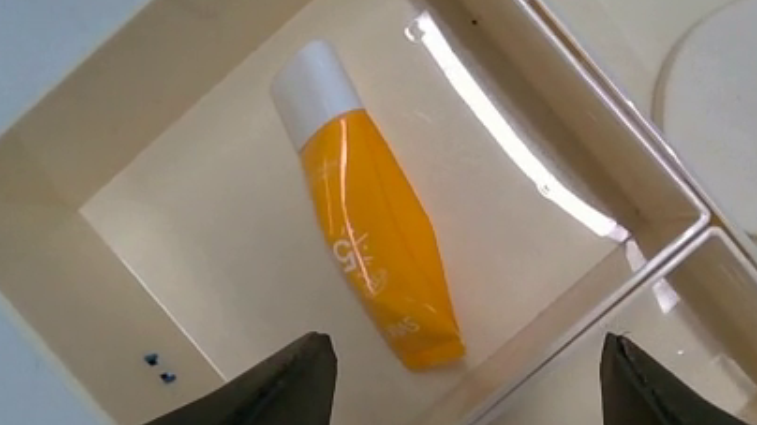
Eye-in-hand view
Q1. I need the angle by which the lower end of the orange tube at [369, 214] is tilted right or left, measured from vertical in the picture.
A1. 24° right

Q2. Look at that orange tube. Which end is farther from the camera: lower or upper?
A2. upper

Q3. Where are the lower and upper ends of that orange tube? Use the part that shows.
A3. [438, 370] and [295, 48]

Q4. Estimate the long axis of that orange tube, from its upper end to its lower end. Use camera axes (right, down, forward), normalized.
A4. (0.40, 0.91, -0.13)

